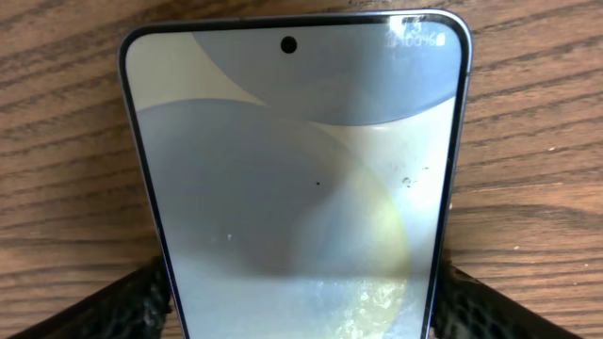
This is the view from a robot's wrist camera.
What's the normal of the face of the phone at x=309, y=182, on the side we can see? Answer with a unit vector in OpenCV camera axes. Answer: (-0.03, 0.38, -0.93)
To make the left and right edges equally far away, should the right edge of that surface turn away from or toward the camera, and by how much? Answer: 0 degrees
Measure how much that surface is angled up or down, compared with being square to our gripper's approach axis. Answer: 4 degrees up
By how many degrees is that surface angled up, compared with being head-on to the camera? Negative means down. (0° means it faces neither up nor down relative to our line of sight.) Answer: -25
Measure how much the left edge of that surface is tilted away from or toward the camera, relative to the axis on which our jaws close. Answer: 1 degree away from the camera
